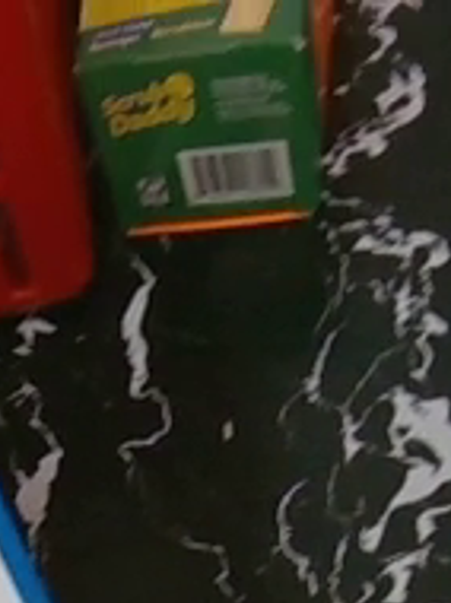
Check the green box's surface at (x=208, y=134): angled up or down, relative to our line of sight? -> Down
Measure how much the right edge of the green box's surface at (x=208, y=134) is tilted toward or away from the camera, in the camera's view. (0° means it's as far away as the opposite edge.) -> 6° toward the camera
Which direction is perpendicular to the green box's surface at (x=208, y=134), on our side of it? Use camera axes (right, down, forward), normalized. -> [-0.07, 0.72, -0.69]
